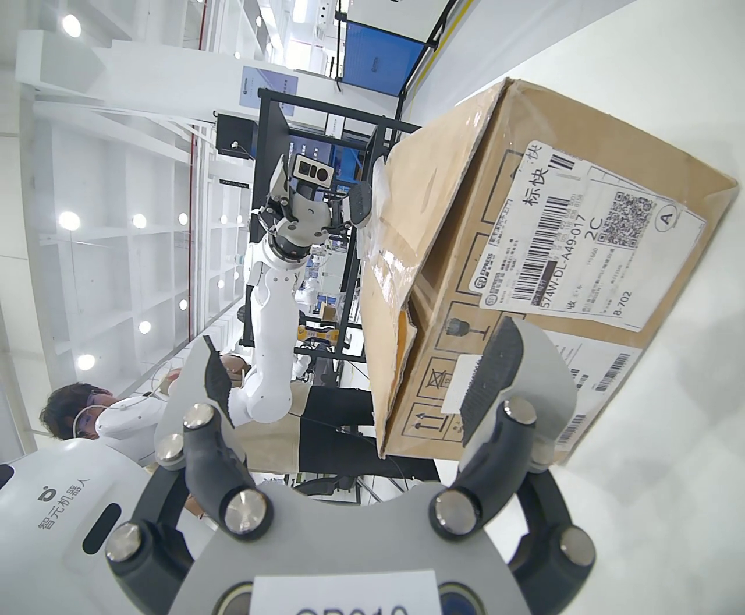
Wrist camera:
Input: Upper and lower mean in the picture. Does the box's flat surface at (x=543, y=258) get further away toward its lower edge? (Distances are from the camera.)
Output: Yes
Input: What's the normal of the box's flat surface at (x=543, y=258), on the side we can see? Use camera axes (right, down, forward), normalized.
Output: [0.07, 0.44, -0.90]
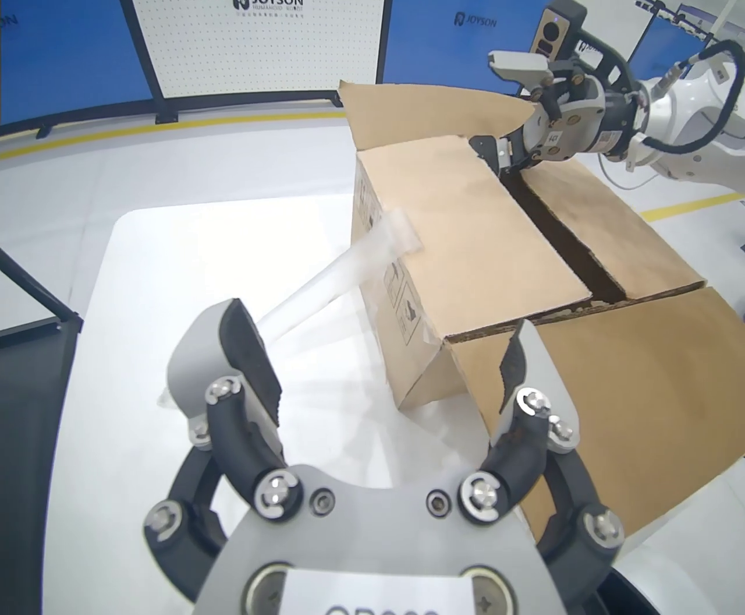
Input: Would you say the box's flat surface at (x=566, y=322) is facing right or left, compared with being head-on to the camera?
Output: Right
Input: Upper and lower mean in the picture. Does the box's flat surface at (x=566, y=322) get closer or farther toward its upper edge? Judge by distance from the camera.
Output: Farther
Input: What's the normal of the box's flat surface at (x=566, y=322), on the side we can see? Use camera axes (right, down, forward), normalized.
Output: [0.14, -0.55, -0.82]
